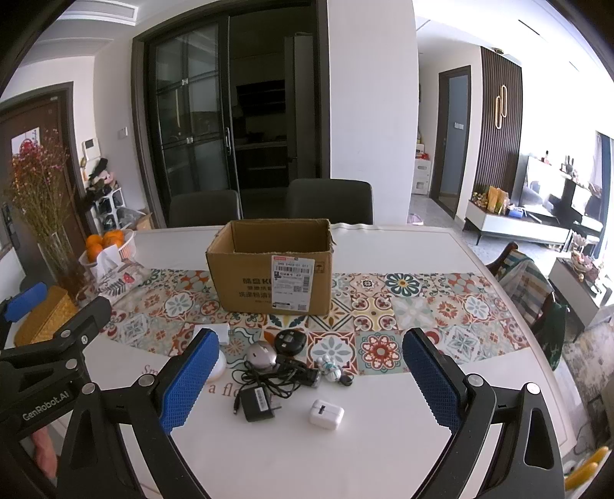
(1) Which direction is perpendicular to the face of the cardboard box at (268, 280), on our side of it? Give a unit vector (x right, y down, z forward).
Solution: x=-0.06, y=0.52, z=-0.85
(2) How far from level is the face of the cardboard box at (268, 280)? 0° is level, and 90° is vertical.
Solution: 90°
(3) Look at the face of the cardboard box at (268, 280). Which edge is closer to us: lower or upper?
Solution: the upper edge
